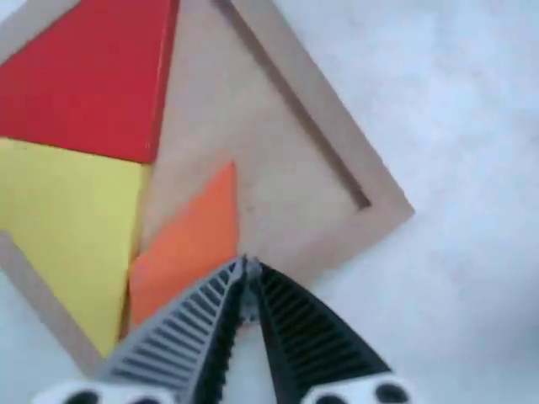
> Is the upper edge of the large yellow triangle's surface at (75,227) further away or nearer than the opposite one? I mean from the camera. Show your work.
Normal (right, down, forward): x=-0.02, y=0.13, z=-0.99
Result: nearer
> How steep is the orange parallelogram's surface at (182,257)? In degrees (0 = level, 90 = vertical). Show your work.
Normal (right, down, forward): x=-0.03, y=-0.04, z=-1.00
Up: x=-0.02, y=0.12, z=-0.99
Result: 9°
